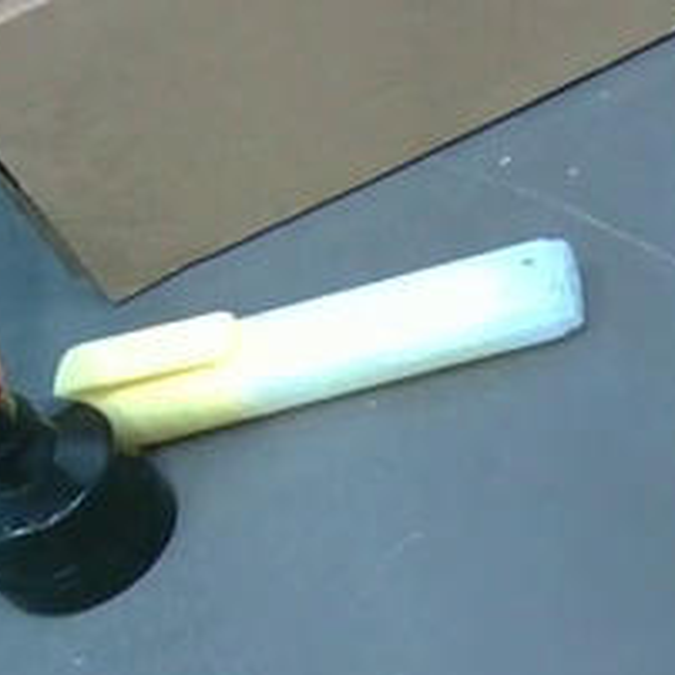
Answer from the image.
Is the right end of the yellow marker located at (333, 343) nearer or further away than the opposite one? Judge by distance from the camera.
Nearer.
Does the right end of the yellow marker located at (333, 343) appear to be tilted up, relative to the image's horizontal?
Yes.
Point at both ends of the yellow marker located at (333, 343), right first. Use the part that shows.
(580, 281) and (64, 411)
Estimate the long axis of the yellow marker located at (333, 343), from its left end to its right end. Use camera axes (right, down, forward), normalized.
(0.91, -0.28, -0.30)
